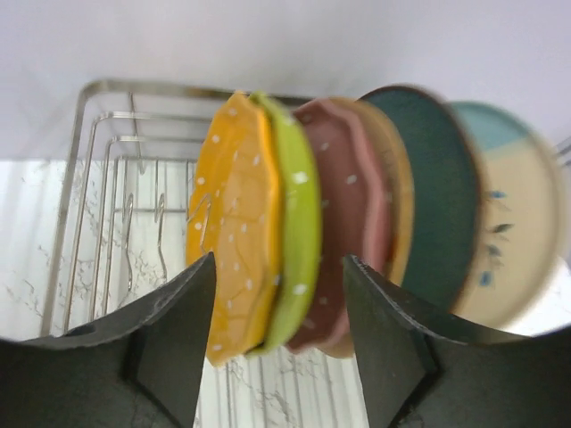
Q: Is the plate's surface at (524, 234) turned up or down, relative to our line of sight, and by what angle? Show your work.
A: Normal (right, down, forward): [-0.84, -0.11, -0.53]
Result: 4 degrees up
